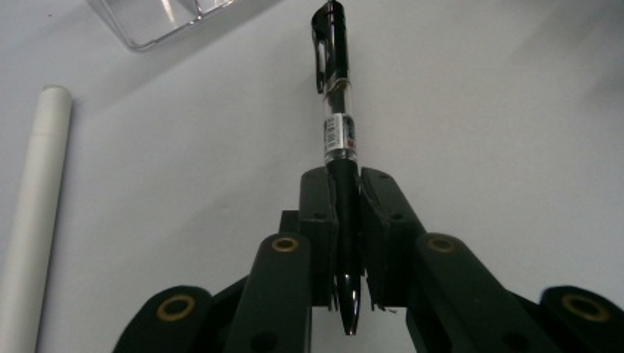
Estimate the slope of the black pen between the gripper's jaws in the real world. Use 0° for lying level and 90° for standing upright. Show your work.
Ends: lower (354, 334); upper (330, 2)
Axis, upper to lower (right, down, forward): [0.03, 0.91, -0.41]
Up: [0.06, -0.41, -0.91]
Result: 0 degrees
